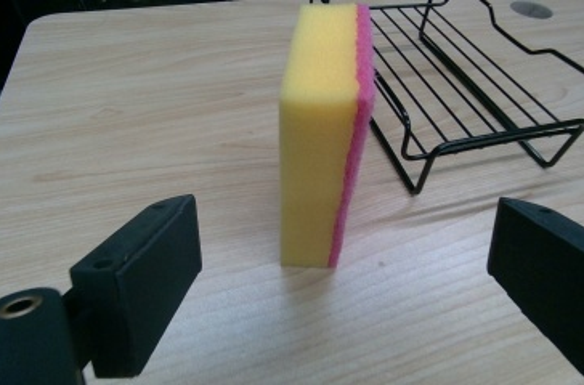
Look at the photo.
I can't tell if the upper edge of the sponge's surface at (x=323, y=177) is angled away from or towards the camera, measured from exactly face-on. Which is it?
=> Towards
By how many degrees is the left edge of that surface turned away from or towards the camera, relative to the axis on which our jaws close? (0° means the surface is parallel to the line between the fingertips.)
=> Away by 3 degrees
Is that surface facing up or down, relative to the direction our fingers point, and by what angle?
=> Down by 33 degrees
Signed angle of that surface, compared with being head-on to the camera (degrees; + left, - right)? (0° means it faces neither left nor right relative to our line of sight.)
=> 3
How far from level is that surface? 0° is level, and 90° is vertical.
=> 90 degrees
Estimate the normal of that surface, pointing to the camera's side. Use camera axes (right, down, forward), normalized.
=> (-0.09, 0.77, -0.63)
